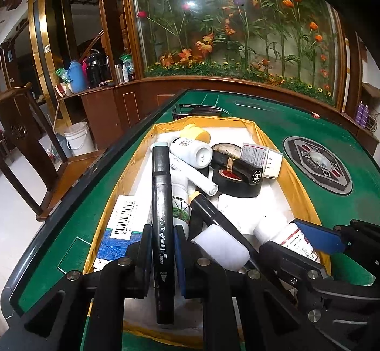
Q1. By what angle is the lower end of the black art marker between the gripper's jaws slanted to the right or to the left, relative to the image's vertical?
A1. 2° right

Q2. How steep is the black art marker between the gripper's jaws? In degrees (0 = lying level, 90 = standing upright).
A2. 25°

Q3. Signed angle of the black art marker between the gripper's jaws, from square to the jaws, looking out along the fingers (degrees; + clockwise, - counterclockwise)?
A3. -2

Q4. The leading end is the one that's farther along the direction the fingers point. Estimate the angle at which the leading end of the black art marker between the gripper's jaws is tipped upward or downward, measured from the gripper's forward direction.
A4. 54° up

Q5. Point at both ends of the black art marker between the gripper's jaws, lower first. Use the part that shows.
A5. [166, 324] and [159, 142]

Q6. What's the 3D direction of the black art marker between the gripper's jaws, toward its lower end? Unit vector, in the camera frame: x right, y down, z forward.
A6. [0.10, 0.91, -0.41]

